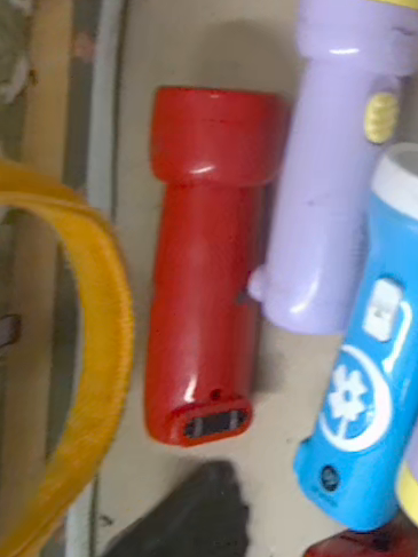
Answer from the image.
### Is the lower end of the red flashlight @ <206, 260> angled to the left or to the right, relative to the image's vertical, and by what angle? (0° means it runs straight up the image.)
to the left by 4°

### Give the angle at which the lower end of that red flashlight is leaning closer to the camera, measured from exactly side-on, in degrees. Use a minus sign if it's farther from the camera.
-14

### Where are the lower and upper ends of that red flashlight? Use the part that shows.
<192, 445> and <219, 89>

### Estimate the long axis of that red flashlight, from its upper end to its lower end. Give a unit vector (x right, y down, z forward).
(-0.03, 0.97, 0.25)

